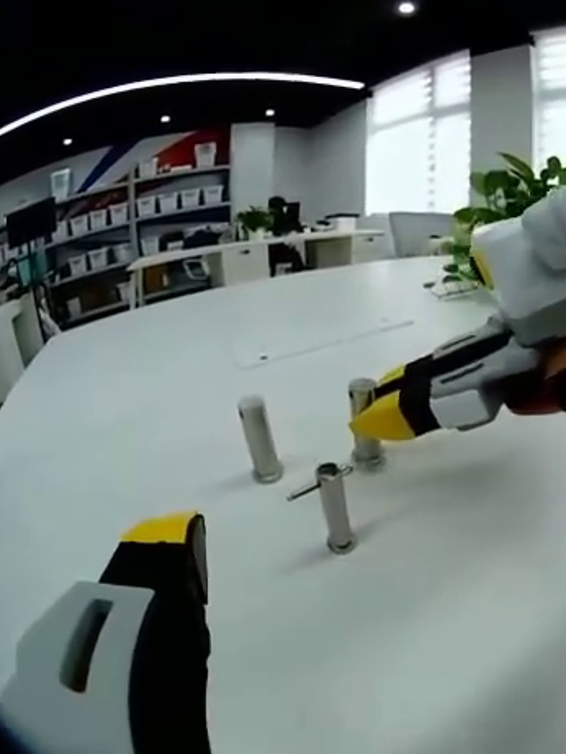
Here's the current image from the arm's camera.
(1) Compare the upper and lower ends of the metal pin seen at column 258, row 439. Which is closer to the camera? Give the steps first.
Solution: Ends: upper column 247, row 395; lower column 271, row 482
Axis, lower to upper (right, down, forward): (-0.16, -0.90, -0.42)
Result: The upper end
